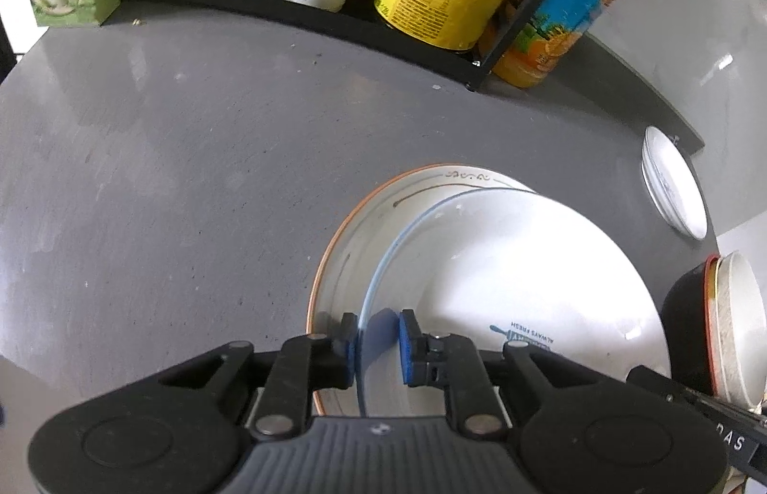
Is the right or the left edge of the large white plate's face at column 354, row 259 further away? the right edge
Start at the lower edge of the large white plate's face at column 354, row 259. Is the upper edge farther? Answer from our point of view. yes
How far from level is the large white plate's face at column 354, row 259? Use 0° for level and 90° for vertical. 6°
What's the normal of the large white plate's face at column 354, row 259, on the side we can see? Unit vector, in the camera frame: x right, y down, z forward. x=0.42, y=-0.28, z=-0.86
